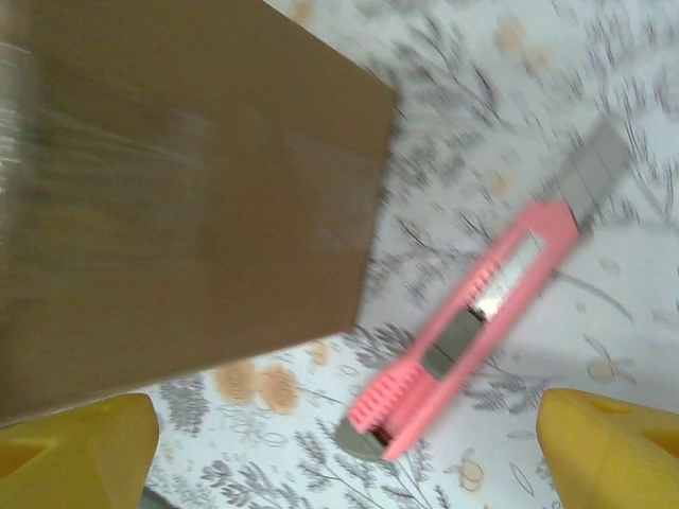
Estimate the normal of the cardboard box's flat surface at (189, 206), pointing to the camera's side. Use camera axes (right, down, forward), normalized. [0.80, 0.19, -0.57]
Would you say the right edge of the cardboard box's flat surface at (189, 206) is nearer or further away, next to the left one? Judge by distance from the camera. further away
